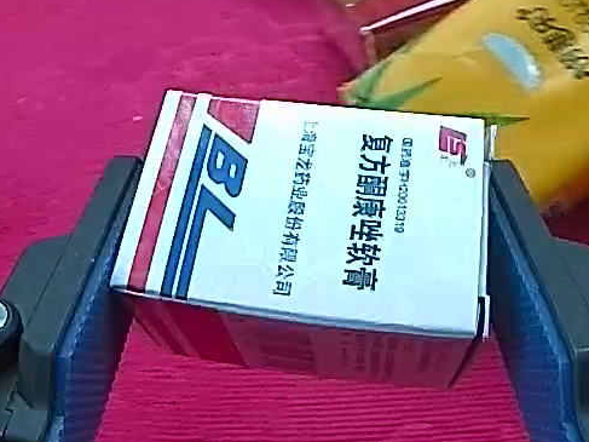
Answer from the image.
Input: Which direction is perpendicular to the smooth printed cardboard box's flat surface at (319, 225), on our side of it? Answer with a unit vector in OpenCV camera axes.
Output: (-0.06, -0.39, -0.92)
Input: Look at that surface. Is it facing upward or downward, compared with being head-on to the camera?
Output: Up.
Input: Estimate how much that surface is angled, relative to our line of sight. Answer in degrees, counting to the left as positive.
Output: 2
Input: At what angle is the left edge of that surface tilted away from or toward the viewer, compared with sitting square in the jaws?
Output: 3° away.
